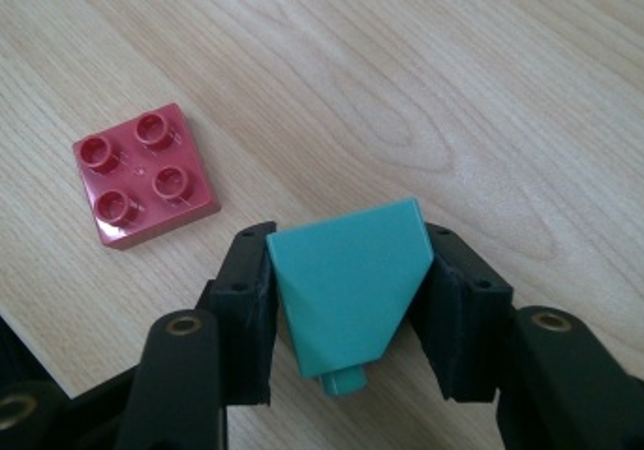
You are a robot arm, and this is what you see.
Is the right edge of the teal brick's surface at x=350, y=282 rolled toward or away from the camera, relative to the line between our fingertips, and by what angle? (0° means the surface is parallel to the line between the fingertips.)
Away by 2 degrees
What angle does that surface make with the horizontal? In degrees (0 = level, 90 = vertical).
6 degrees
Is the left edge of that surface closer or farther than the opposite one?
Closer
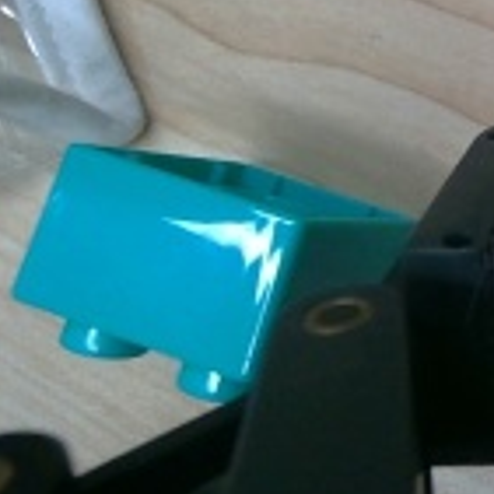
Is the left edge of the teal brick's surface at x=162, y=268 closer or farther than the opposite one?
Farther
